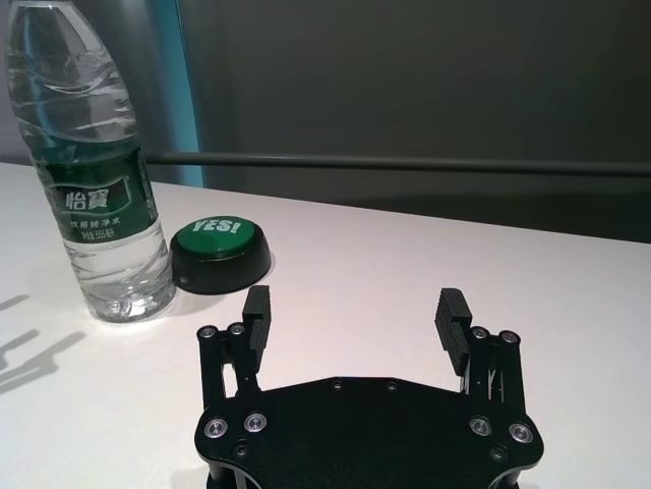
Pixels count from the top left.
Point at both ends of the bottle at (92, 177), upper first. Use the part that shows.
(34, 0) and (137, 319)
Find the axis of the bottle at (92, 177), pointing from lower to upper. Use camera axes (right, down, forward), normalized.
[-0.02, -0.87, -0.49]
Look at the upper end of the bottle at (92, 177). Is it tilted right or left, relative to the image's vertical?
Left.
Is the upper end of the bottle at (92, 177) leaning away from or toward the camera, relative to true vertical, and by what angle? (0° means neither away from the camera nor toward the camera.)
Away by 1 degree.
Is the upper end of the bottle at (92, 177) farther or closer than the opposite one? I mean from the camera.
Closer.
